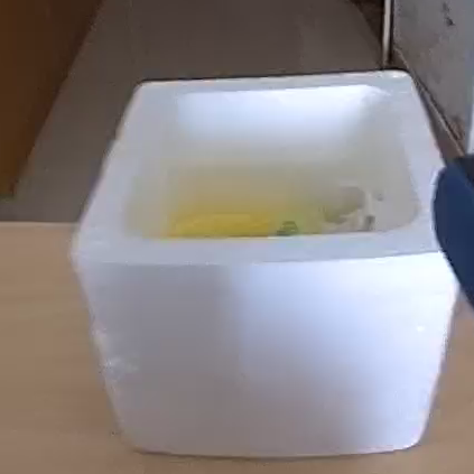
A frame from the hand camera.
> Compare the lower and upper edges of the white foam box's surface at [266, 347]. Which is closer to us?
the upper edge
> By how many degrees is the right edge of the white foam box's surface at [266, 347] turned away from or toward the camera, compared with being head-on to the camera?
toward the camera by 3 degrees
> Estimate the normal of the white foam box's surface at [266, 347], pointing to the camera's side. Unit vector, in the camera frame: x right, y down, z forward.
(-0.06, 0.64, -0.76)
